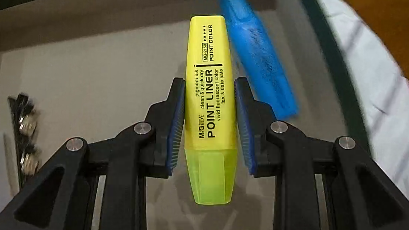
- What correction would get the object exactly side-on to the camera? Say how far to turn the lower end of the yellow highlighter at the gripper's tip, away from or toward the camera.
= Turn it 10° away from the camera
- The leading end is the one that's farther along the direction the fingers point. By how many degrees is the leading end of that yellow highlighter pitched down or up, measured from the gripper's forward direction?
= 45° up
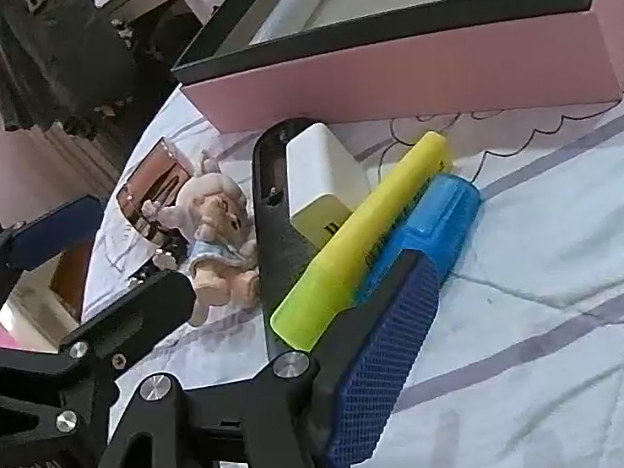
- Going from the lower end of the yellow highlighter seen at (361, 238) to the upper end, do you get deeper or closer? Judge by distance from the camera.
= Deeper
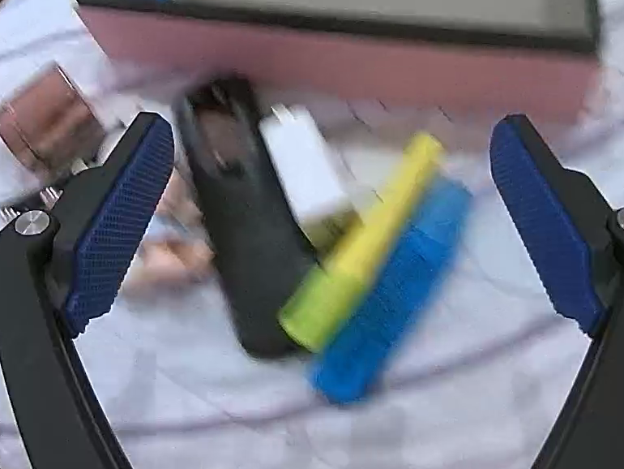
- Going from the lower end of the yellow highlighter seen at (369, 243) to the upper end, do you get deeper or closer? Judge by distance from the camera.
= Deeper
